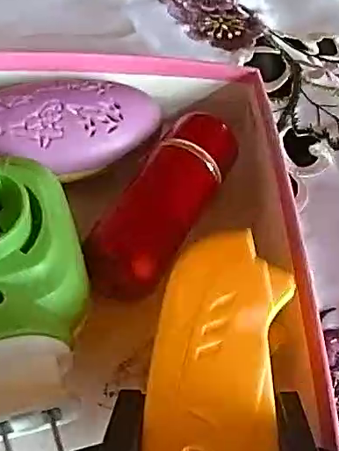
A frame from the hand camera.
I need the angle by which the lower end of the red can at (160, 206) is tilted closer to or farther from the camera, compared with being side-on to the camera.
closer to the camera by 33 degrees

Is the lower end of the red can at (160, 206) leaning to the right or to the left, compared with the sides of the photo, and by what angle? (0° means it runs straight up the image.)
to the left by 33 degrees

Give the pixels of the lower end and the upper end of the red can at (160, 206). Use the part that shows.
(103, 295) and (219, 118)

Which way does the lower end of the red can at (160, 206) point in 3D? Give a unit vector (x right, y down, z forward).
x=-0.46, y=0.73, z=-0.51

